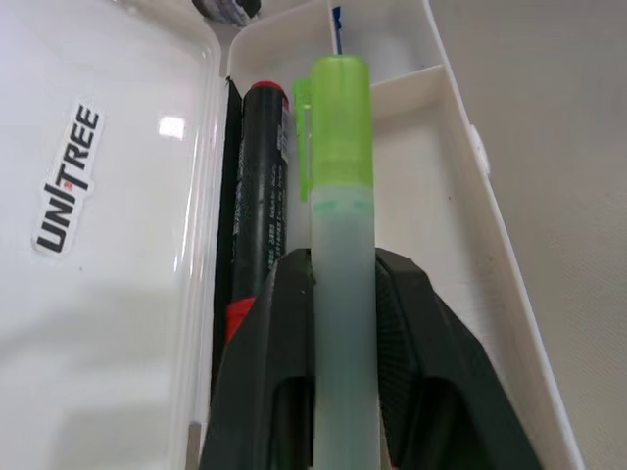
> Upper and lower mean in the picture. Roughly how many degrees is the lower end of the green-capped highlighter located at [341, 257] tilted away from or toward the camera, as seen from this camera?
16° toward.
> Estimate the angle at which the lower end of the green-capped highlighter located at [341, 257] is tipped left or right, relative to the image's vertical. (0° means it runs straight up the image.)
2° right.
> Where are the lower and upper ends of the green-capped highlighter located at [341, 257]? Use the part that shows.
[349, 469] and [333, 55]
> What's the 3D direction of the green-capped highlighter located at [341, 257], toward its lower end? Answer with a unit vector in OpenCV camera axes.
(0.02, 0.96, -0.28)
